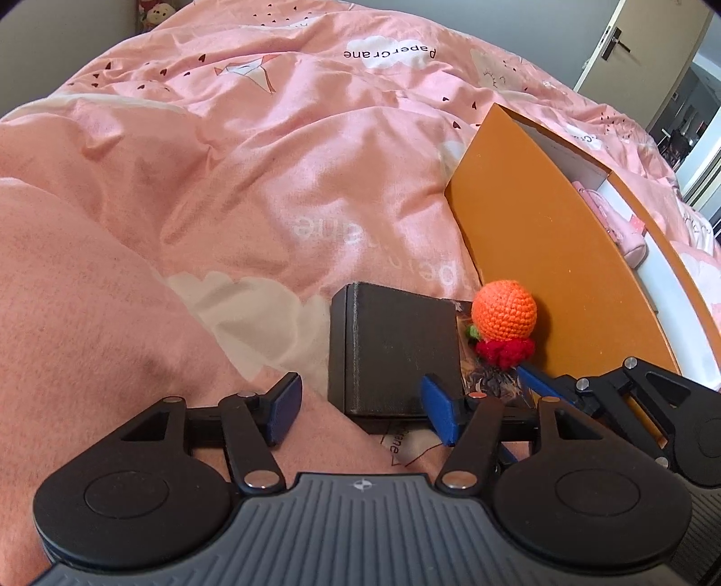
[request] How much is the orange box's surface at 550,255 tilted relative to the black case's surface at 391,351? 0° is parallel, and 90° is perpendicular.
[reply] 82°
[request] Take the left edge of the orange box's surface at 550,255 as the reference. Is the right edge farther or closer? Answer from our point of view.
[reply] Closer
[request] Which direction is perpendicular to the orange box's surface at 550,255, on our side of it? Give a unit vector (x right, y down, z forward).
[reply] [-0.96, -0.07, -0.28]
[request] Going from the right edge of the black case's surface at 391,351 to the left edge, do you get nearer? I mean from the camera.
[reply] Yes
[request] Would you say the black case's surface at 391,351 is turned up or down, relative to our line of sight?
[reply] Up
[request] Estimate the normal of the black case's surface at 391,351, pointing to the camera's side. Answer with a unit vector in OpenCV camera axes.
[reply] [0.41, -0.39, -0.82]
